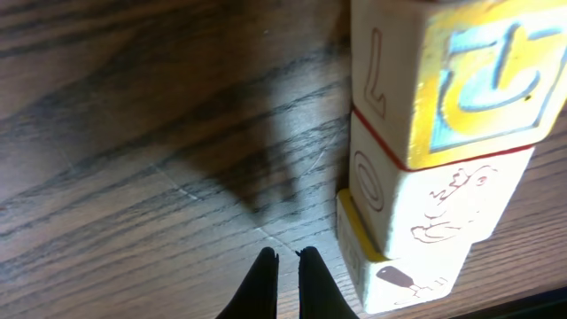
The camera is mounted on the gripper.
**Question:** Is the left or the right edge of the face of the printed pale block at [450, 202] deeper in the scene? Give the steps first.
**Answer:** Normal (right, down, forward): [0.15, 0.59, -0.79]
Result: Right

